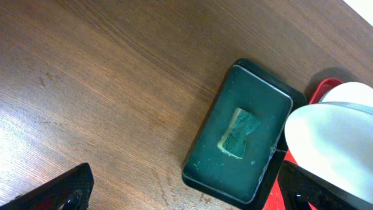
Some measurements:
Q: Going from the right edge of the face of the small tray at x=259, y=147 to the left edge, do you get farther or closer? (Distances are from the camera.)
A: Closer.
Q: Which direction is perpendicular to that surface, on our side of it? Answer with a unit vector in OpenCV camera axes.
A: [0.19, -0.02, -0.98]
